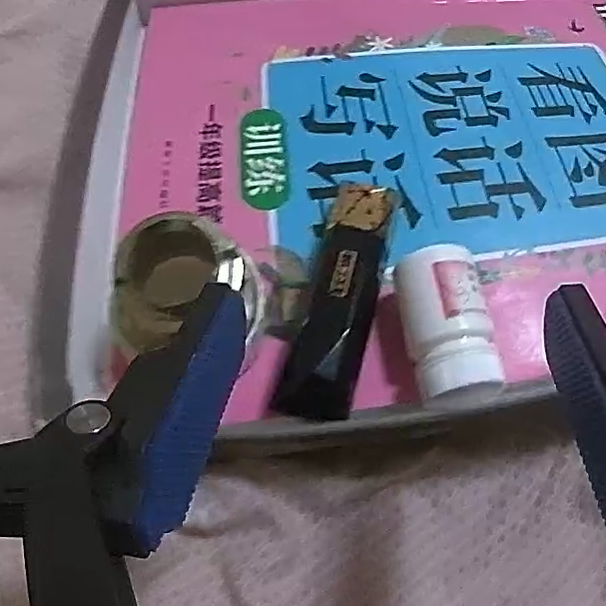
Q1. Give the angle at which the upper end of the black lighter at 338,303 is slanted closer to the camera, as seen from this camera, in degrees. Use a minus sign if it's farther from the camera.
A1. -23

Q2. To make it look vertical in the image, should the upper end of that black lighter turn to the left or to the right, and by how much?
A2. turn it 16° left

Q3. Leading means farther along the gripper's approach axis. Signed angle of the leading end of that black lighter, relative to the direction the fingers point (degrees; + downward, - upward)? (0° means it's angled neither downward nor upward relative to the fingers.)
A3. -35

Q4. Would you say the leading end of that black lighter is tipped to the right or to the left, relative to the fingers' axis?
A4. right

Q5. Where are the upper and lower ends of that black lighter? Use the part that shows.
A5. 372,185 and 305,420

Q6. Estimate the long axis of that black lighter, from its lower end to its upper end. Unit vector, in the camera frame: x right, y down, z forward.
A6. [0.28, -0.89, 0.36]

